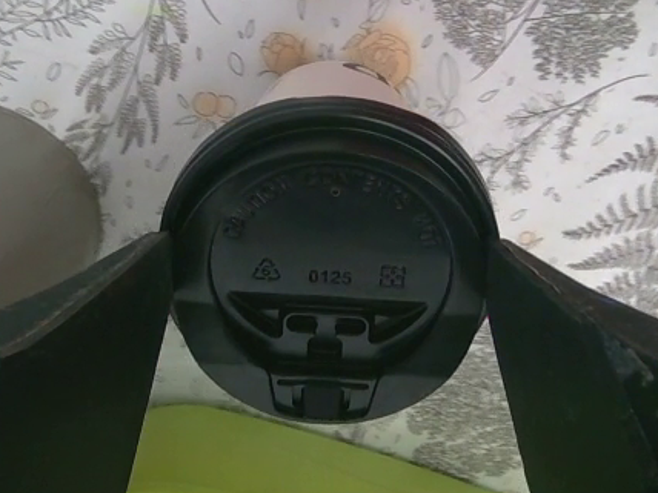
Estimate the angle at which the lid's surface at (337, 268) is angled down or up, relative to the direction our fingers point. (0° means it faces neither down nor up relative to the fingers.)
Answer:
up by 28 deg
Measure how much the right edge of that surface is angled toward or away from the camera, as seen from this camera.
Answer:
0 deg
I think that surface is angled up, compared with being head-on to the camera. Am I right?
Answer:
no
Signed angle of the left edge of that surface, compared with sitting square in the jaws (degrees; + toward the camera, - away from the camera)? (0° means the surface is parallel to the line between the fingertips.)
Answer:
0
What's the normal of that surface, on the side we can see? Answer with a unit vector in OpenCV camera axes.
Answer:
x=-0.01, y=0.49, z=-0.87
